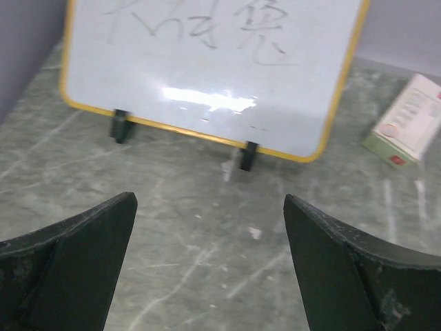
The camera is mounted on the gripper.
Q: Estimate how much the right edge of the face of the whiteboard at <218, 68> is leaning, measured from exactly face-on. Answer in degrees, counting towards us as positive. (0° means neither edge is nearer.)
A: 5
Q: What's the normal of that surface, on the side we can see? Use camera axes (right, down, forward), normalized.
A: [-0.08, 0.17, -0.98]
